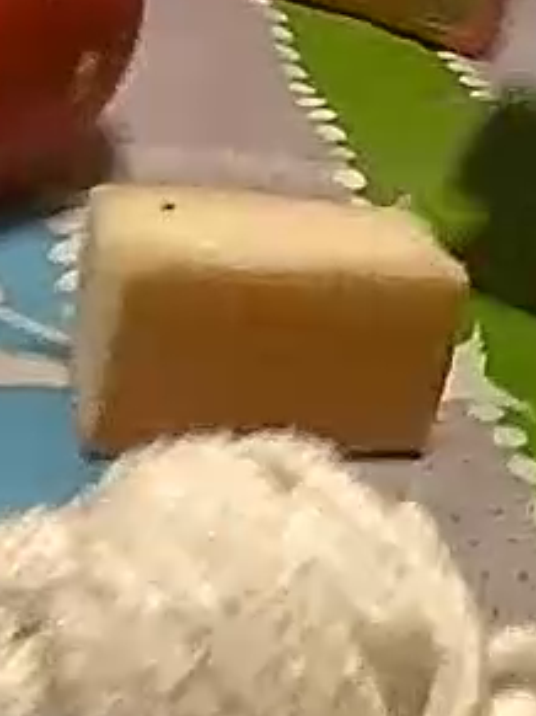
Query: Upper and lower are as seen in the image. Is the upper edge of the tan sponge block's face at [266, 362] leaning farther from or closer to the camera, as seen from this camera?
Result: closer to the camera
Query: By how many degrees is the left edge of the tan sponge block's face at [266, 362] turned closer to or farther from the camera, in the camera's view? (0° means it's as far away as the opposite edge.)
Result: closer to the camera by 19 deg
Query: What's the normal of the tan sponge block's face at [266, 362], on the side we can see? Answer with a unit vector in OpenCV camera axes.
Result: [0.30, 0.32, -0.90]
